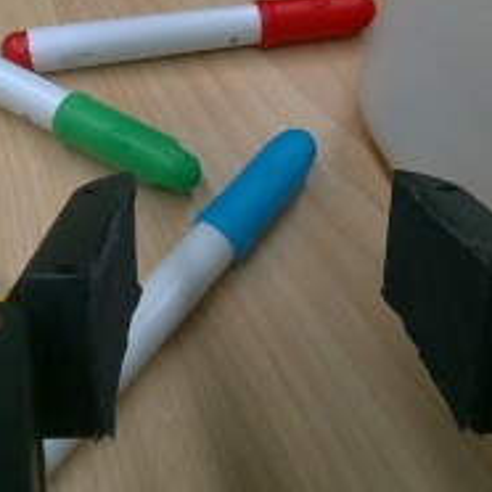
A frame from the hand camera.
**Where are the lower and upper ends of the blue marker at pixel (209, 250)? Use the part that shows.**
(106, 373) and (307, 133)

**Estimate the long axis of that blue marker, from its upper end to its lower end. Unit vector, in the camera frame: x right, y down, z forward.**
x=-0.58, y=0.72, z=-0.37

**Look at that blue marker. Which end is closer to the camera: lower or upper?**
Lower.

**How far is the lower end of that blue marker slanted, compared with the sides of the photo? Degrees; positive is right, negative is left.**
-40

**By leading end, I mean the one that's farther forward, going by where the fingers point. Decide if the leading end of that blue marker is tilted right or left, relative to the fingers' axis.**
Right.

